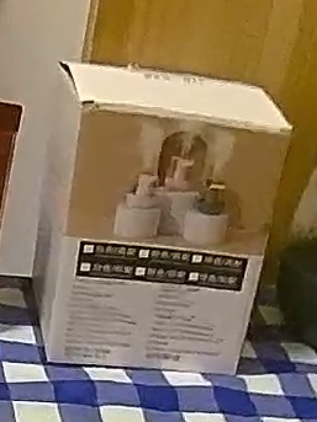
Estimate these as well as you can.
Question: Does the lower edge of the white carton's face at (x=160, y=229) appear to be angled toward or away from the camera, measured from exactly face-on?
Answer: away

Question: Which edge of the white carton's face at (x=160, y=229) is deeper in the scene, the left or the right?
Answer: right

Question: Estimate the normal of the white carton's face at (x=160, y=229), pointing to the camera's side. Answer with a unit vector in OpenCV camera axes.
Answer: [0.19, 0.34, -0.92]

